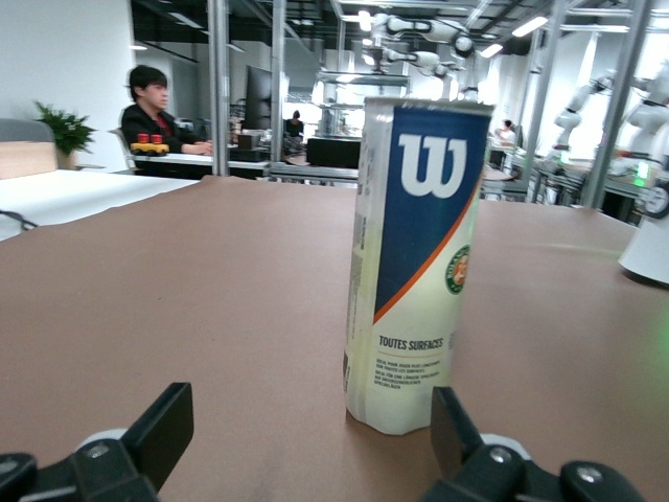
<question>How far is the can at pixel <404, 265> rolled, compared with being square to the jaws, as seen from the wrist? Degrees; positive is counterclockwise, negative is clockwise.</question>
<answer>-7</answer>
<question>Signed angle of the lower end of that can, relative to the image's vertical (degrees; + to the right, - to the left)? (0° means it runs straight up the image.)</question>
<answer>-9</answer>
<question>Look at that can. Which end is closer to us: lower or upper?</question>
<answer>Upper</answer>
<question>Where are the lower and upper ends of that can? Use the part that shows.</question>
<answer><378, 431> and <429, 98></answer>
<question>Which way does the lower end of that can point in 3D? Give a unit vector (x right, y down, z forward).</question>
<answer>[-0.09, 0.95, 0.31]</answer>
